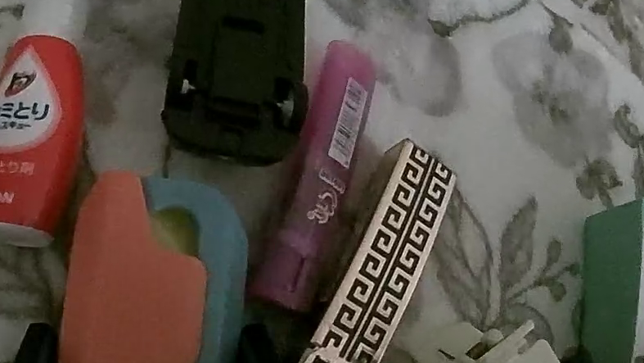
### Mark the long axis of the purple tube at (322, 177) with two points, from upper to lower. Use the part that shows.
(350, 41) and (285, 310)

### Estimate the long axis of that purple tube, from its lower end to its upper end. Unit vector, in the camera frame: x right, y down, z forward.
x=0.23, y=-0.90, z=0.36

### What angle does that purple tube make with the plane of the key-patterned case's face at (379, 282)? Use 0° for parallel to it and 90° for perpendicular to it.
1°.

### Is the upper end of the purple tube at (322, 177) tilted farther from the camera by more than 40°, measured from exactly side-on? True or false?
False.

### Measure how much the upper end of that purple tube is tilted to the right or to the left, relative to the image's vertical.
14° right.

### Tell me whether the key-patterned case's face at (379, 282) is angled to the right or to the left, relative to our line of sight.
Right.

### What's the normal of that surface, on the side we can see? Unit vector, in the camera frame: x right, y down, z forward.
x=0.39, y=-0.28, z=-0.88

